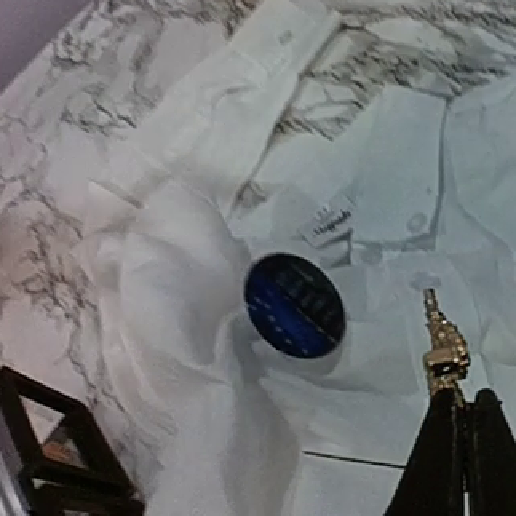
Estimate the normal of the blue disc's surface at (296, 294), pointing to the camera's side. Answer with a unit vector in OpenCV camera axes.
[0.46, -0.46, -0.76]
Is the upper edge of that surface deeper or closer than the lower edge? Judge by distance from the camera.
Deeper
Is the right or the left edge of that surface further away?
Right
